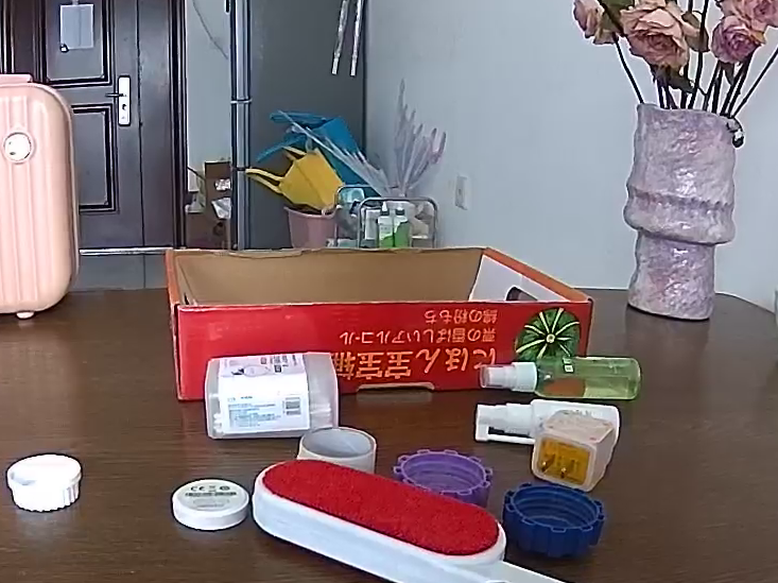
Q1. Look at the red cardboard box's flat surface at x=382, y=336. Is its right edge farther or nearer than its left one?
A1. farther

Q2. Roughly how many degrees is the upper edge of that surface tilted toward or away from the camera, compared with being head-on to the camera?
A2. 20 degrees toward the camera

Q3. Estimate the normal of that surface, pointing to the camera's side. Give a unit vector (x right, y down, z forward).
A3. x=0.28, y=0.27, z=-0.92

